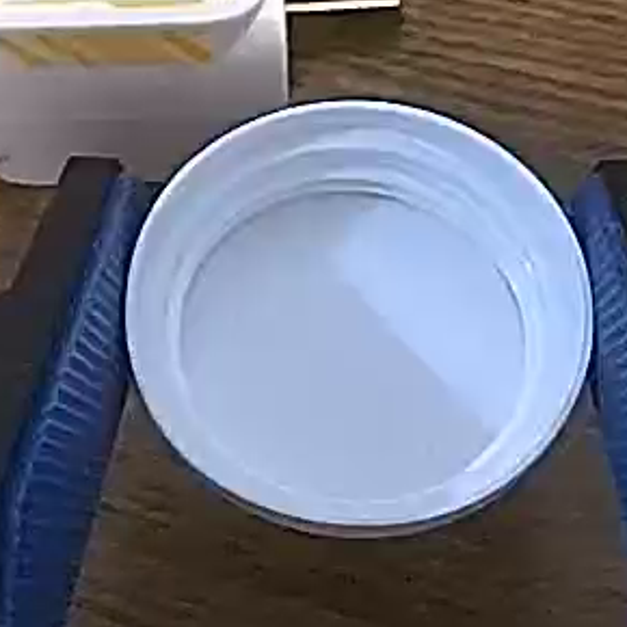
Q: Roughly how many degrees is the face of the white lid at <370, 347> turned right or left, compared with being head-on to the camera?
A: Left by 2°
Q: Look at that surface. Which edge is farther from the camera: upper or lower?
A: Upper
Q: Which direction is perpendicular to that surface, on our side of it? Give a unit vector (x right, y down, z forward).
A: x=-0.07, y=-0.35, z=-0.93
